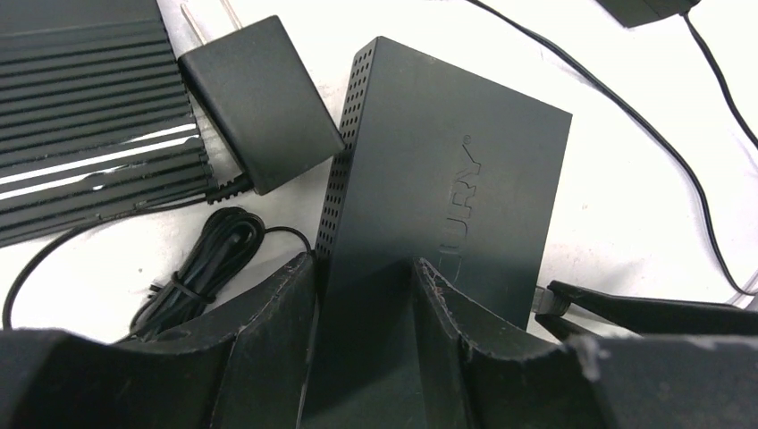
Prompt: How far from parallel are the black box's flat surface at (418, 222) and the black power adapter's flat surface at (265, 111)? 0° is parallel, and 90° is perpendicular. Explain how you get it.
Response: Normal (right, down, forward): x=0.39, y=0.08, z=-0.92
Other normal: x=0.39, y=0.09, z=-0.92
Result: 1°.

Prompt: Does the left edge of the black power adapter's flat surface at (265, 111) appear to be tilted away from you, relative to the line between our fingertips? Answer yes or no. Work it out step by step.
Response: Normal (right, down, forward): x=0.39, y=0.09, z=-0.92
Line between the fingertips: x=1.00, y=0.01, z=0.00
Result: No.

